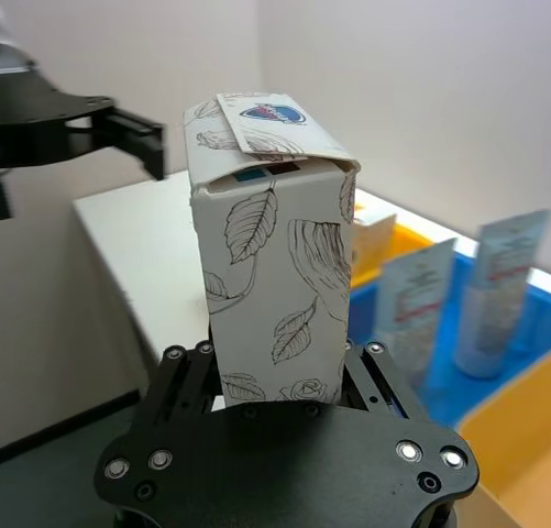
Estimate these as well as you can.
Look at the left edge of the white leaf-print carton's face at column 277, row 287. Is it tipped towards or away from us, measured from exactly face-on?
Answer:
towards us
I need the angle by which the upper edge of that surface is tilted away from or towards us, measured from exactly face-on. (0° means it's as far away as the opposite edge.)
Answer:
towards us by 34°
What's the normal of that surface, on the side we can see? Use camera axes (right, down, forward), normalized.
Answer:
[0.20, 0.51, -0.84]
